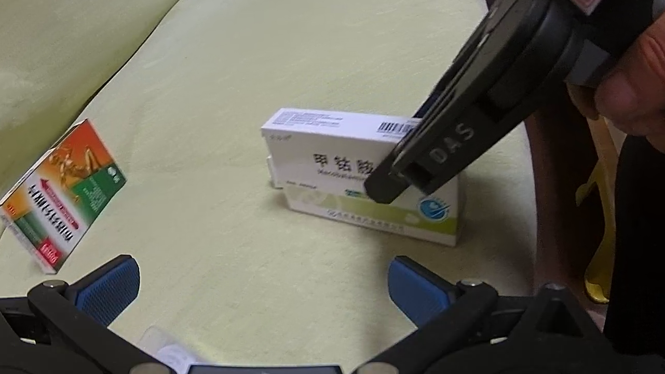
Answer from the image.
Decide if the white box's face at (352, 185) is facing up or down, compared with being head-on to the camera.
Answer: down
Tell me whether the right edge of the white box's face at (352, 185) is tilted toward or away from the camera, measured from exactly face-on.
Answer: toward
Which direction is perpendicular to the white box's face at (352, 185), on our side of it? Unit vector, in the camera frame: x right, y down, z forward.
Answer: [-0.45, 0.63, -0.63]
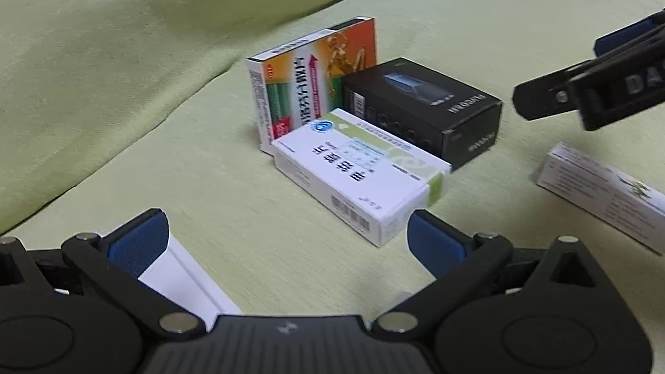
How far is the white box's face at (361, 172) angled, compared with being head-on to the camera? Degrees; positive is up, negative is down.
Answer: 50
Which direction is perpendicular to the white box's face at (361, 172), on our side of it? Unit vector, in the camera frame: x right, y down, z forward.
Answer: [-0.10, -0.74, -0.67]
